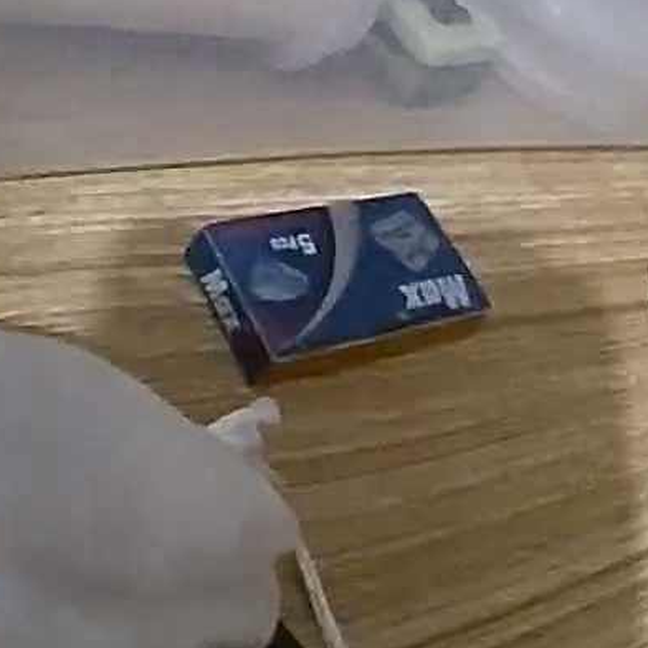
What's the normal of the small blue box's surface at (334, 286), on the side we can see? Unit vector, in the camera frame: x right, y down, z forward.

[0.40, -0.55, -0.73]

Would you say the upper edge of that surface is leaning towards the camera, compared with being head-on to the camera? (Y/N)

N

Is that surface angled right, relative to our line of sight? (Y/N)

Y

